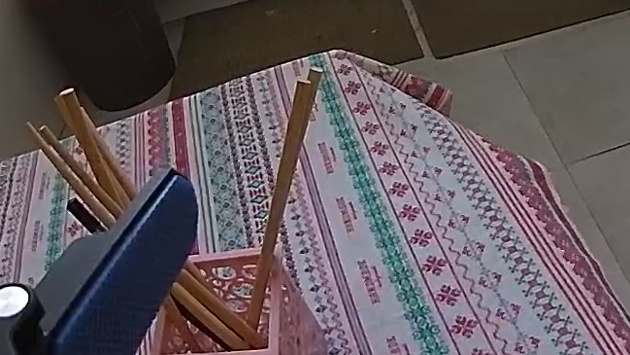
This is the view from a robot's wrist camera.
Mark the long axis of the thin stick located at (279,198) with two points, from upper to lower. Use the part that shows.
(311,67) and (251,329)
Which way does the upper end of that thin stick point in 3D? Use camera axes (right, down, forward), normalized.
(0.24, -0.91, -0.35)
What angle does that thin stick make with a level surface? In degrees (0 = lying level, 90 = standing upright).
52°
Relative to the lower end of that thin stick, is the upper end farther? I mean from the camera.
Nope
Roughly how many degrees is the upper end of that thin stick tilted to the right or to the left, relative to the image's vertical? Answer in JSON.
{"direction": "right", "degrees": 13}
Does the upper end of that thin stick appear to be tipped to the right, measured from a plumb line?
Yep
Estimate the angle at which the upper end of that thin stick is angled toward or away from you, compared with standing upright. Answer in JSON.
{"direction": "away", "degrees": 14}
